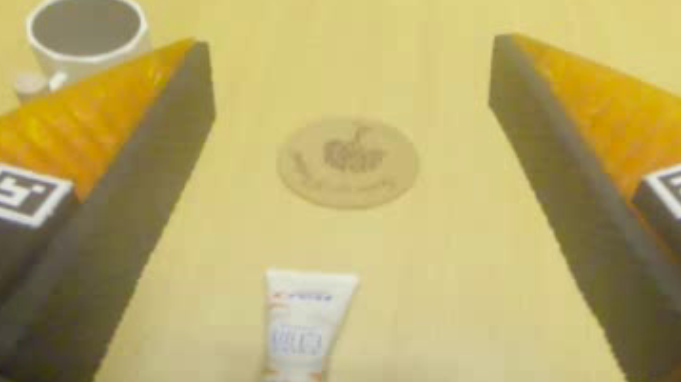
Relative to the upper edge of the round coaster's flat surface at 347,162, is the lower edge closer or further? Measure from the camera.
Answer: closer
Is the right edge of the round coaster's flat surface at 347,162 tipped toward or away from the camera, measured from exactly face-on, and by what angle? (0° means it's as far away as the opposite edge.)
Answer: away by 3 degrees
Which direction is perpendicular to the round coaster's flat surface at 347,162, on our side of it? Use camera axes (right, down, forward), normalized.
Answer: (0.04, -0.45, -0.89)
